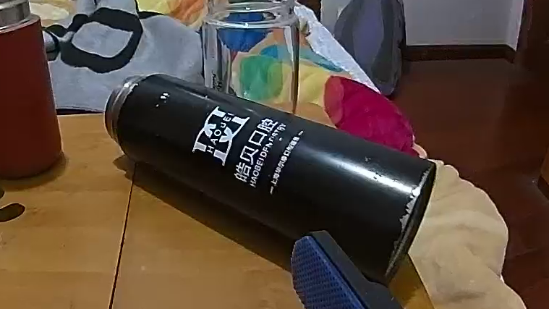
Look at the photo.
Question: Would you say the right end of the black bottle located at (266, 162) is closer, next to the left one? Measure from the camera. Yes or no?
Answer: yes

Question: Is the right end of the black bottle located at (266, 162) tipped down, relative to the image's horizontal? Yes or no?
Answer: yes

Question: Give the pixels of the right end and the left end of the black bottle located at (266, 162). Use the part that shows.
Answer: (421, 223) and (108, 101)

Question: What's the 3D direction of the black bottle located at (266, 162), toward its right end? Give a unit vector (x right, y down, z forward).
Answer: x=0.84, y=0.31, z=-0.45

